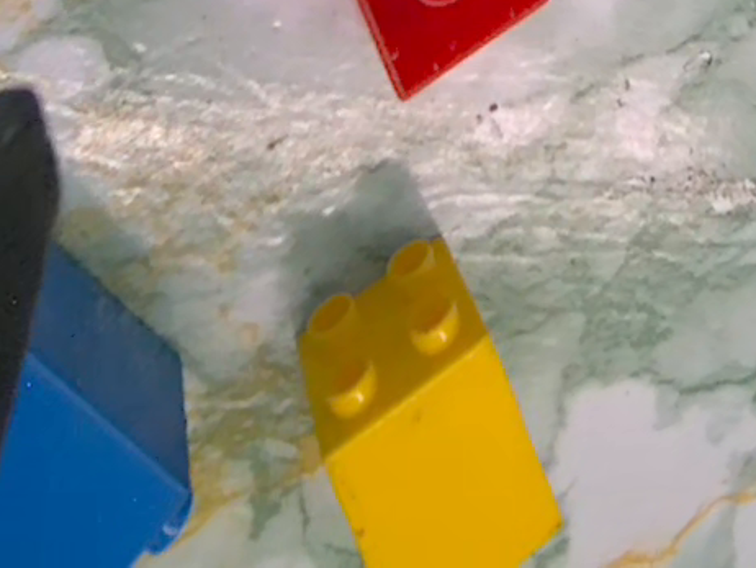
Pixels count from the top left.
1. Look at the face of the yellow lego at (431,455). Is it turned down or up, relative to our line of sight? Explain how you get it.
Normal (right, down, forward): [0.25, 0.48, -0.84]
Result: down
